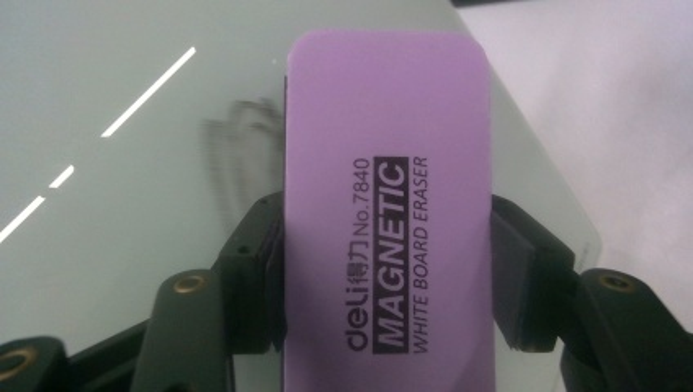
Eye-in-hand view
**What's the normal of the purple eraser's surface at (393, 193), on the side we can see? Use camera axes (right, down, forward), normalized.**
x=0.05, y=0.01, z=-1.00

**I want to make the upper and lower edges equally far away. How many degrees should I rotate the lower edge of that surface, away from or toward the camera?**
0 degrees

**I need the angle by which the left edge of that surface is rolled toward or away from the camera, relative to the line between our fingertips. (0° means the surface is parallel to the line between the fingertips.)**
toward by 3 degrees

